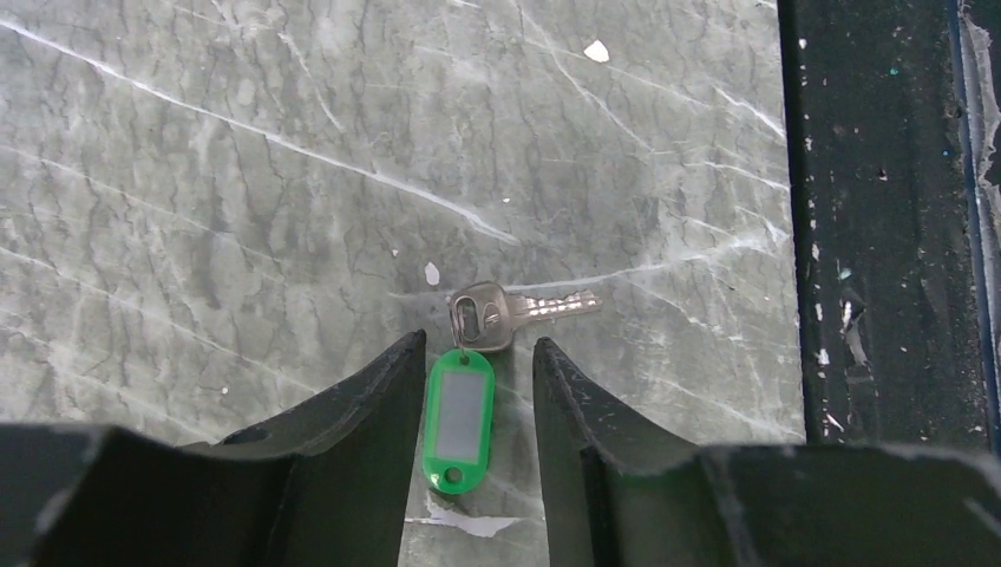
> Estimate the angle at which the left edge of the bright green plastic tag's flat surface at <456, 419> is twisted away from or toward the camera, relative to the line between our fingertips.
4 degrees toward
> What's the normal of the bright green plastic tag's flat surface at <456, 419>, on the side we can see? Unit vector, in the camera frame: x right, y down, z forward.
x=0.07, y=-0.04, z=-1.00
